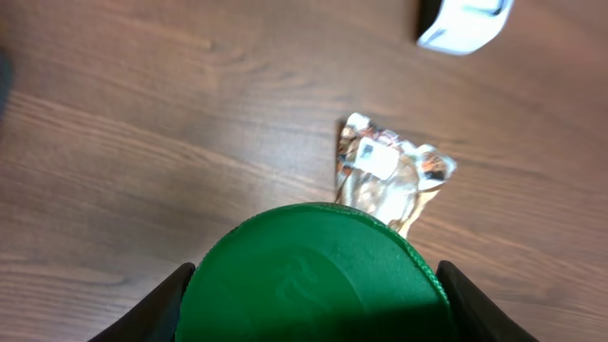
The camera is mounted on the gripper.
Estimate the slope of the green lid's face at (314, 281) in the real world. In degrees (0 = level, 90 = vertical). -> 19 degrees
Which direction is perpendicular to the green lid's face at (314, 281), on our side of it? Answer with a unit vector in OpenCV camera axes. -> x=-0.02, y=-0.17, z=-0.99
